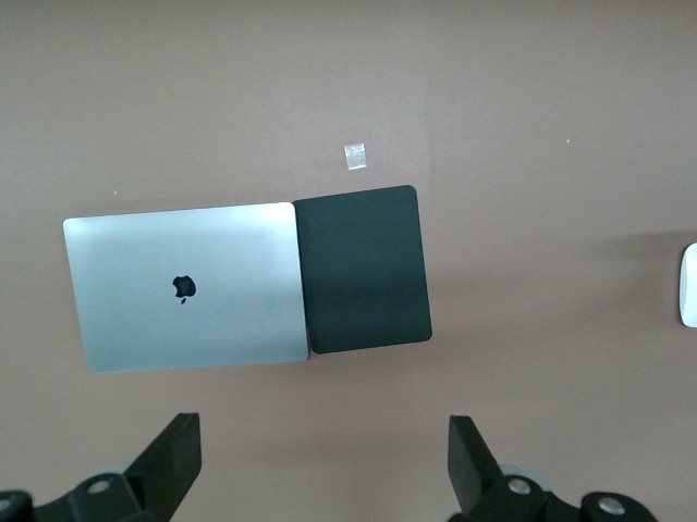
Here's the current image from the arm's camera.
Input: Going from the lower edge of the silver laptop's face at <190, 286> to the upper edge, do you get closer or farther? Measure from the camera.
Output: Closer.
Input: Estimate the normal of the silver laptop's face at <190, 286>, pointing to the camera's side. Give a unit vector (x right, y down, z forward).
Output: (-0.03, 0.13, -0.99)
